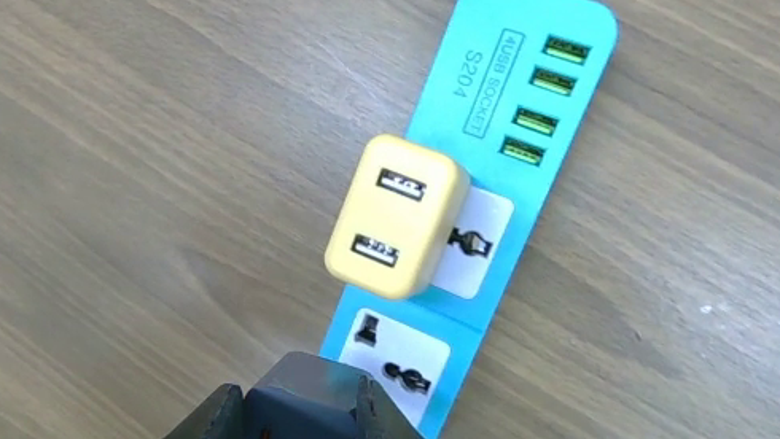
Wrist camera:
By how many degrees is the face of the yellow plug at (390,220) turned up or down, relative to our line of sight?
2° up
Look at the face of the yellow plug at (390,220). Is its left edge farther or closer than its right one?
Farther
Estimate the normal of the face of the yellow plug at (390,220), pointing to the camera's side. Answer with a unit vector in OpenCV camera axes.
x=-0.18, y=-0.03, z=-0.98
